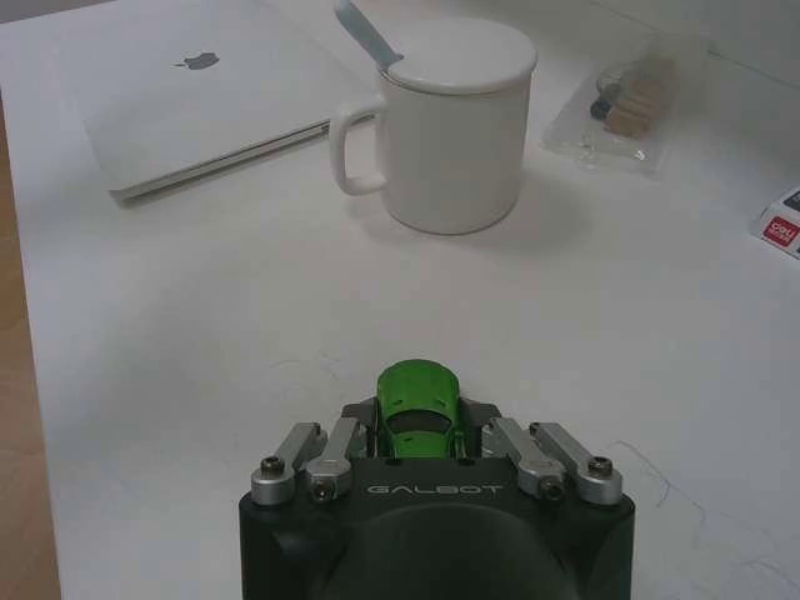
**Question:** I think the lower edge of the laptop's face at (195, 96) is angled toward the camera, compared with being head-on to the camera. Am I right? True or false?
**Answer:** True.

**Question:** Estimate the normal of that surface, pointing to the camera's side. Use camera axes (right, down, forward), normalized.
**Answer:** [-0.03, -0.63, -0.78]

